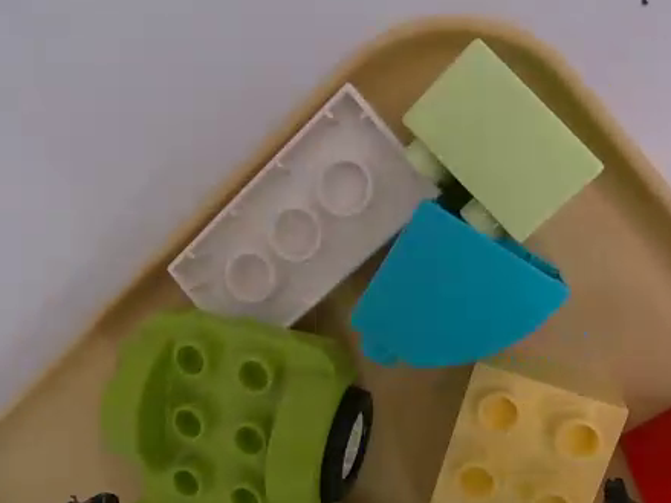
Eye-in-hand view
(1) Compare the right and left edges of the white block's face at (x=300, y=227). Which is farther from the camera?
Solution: The left edge
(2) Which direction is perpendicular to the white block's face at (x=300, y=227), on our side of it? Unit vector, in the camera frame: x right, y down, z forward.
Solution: [-0.34, 0.07, -0.94]
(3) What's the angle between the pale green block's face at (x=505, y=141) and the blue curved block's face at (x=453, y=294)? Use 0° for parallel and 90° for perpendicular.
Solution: 5°
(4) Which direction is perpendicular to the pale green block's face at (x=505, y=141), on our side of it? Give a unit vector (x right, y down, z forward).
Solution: [-0.29, 0.04, -0.96]
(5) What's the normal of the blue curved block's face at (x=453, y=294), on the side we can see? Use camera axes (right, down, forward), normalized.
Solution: [-0.31, 0.11, -0.94]
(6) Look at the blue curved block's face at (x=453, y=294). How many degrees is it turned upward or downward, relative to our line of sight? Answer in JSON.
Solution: {"direction": "down", "degrees": 10}
